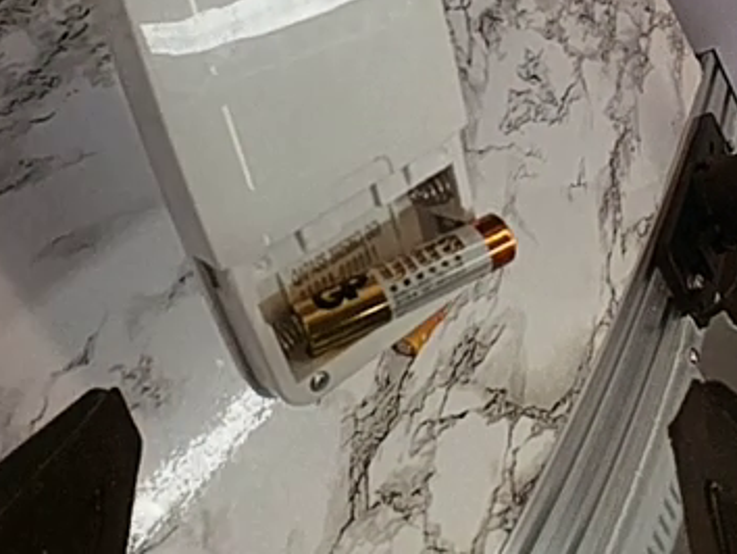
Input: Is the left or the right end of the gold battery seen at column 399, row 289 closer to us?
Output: left
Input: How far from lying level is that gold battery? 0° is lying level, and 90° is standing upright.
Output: 29 degrees
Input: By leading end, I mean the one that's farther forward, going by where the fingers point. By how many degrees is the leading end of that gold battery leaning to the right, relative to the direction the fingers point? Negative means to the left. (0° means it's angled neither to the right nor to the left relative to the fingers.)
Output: 61
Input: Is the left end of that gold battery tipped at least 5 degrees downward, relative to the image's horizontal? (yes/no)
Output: yes
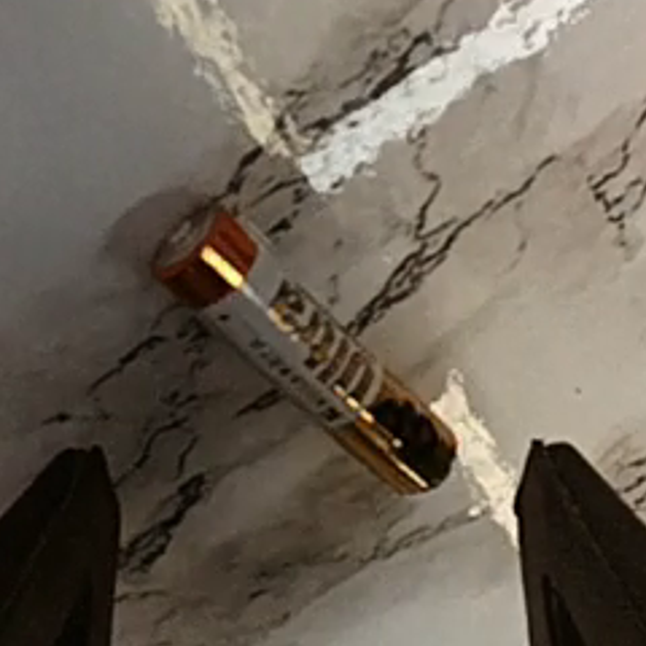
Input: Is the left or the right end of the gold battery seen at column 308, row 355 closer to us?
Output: left
